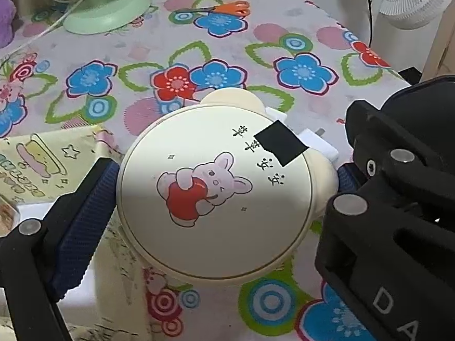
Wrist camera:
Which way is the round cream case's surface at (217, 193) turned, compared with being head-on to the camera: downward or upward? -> Upward.
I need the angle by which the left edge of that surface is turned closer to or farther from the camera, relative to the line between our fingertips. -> 0°.
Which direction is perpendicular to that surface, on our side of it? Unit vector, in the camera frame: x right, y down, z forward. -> [0.01, -0.36, -0.93]
